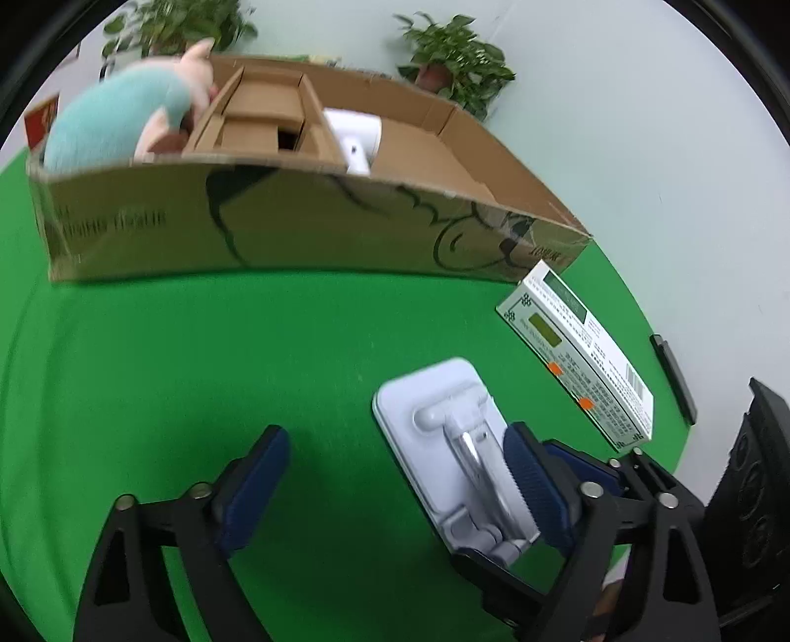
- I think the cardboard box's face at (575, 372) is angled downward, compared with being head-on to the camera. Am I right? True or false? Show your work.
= Normal (right, down, forward): x=-0.60, y=0.42, z=-0.68
Result: True
